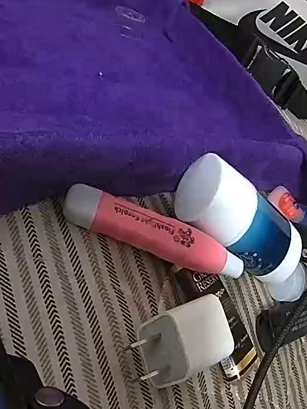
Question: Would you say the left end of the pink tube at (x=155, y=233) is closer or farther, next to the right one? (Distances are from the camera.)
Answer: Closer

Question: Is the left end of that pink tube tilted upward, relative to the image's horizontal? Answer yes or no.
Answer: Yes

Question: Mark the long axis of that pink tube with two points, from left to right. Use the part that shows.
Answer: (x=64, y=199) and (x=242, y=271)

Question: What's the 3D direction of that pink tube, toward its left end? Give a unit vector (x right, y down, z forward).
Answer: [-0.91, -0.33, -0.23]

